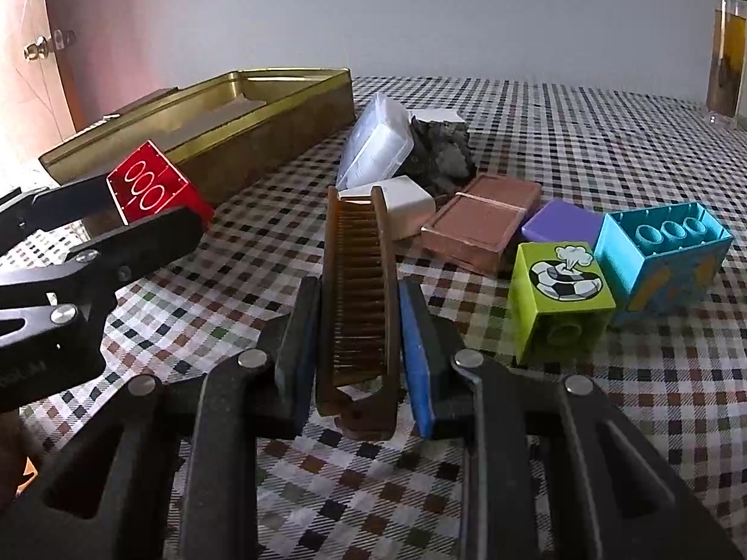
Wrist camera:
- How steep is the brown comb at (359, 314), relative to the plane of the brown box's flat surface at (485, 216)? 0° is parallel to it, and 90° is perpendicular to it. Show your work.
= Ends: upper (360, 187); lower (358, 439)
Axis, lower to upper (right, down, forward): [-0.02, -0.86, 0.51]
Other normal: [-0.10, -0.74, -0.67]
Result: 17 degrees
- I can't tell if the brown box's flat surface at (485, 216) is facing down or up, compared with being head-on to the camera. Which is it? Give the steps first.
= Normal (right, down, forward): [-0.10, -0.74, -0.67]
Result: up
